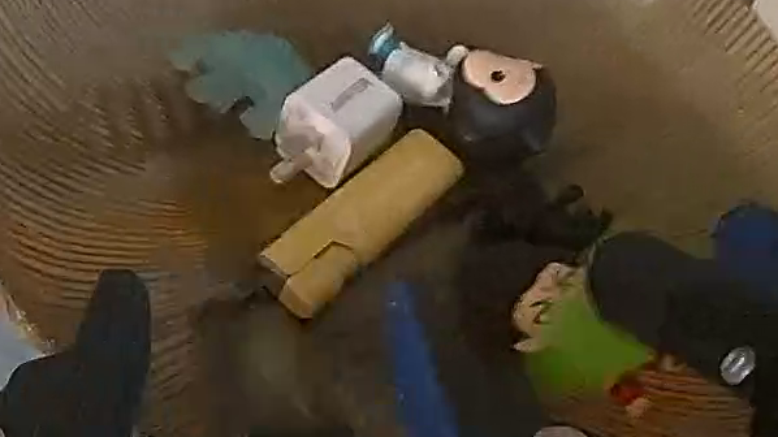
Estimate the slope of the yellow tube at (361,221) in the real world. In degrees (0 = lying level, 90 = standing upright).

0°

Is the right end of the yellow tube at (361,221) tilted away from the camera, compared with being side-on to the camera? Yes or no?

yes

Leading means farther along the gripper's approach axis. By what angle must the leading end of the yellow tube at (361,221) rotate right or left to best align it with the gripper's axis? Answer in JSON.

{"turn": "left", "degrees": 46}

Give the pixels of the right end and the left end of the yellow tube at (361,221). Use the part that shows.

(446,144) and (273,297)

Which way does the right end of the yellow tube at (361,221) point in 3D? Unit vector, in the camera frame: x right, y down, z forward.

(0.59, -0.54, 0.60)

